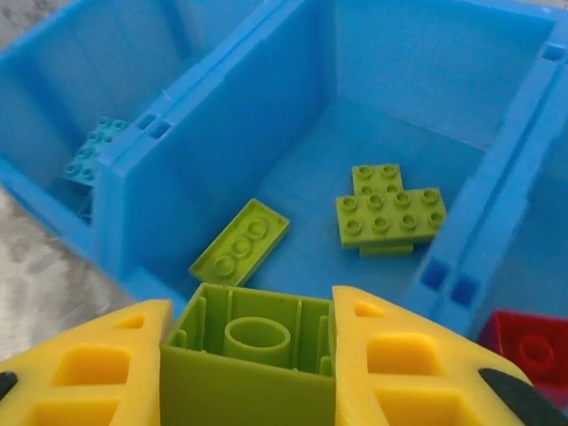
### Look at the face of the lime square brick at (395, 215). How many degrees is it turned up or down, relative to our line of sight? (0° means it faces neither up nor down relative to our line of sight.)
up by 29°

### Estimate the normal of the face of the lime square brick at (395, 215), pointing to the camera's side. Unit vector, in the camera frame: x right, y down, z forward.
x=-0.11, y=-0.49, z=-0.87

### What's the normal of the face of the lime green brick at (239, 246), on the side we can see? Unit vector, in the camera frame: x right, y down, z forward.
x=-0.10, y=-0.52, z=-0.85

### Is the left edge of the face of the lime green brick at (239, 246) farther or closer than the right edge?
farther

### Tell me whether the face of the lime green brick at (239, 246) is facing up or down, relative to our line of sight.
up

